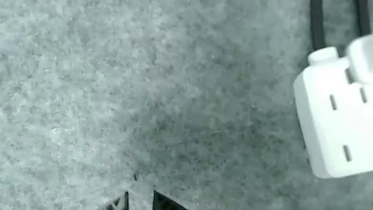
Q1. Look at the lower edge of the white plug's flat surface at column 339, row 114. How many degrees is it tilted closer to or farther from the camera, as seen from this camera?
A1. 6° closer to the camera

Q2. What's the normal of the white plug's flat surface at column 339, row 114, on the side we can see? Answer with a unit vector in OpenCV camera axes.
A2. (-0.22, -0.14, -0.97)

